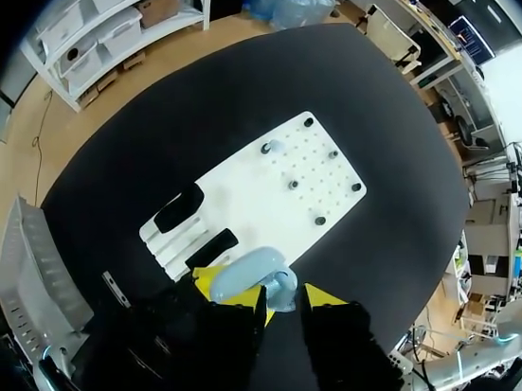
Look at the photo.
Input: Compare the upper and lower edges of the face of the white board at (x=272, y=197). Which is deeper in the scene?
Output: upper
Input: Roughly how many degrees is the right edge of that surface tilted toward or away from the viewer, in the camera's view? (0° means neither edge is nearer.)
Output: away by 12°
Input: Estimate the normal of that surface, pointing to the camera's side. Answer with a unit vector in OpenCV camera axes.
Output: x=0.16, y=-0.15, z=-0.98
